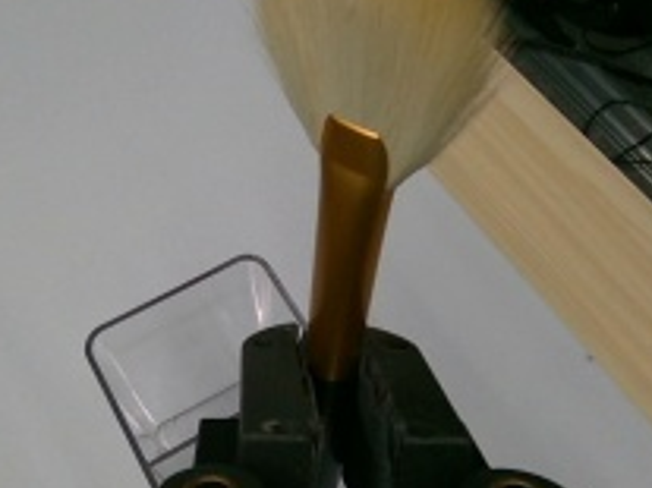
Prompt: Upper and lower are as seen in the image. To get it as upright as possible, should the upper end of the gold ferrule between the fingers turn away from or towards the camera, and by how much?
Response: Turn it towards the camera by 35 degrees

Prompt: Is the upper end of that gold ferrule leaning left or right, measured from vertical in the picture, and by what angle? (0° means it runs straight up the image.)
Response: Right by 7 degrees

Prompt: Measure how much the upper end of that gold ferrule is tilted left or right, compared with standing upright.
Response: Left by 3 degrees

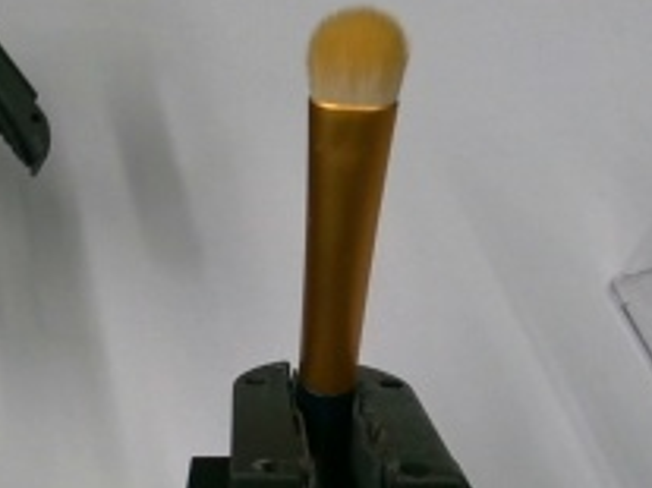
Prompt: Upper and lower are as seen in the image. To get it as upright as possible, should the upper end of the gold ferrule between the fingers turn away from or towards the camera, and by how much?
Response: Turn it towards the camera by 25 degrees

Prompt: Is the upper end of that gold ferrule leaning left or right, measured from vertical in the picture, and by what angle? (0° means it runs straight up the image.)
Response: Right by 5 degrees

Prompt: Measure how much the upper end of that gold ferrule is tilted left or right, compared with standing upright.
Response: Right by 5 degrees

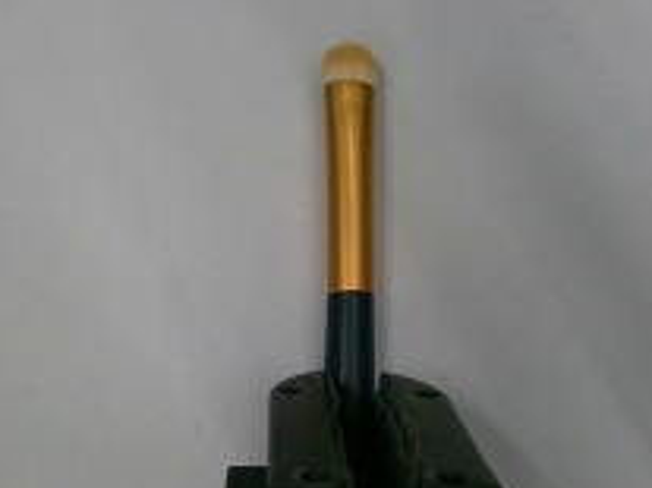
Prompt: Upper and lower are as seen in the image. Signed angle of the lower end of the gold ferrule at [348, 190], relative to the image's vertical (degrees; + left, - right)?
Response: 0

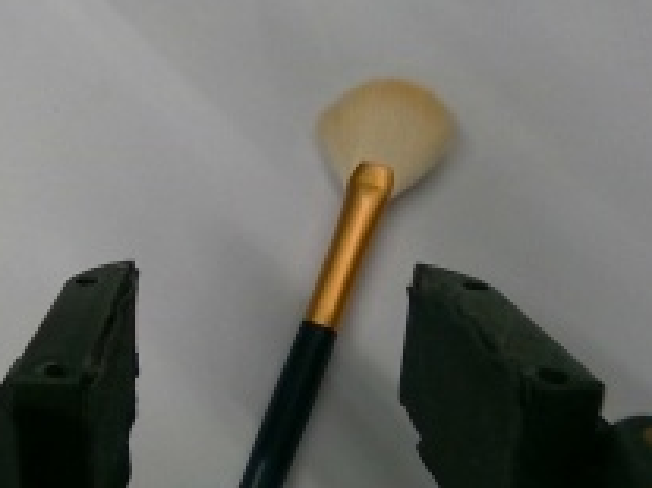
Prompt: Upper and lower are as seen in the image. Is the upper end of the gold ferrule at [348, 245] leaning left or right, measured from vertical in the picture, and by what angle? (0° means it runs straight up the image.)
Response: Right by 20 degrees

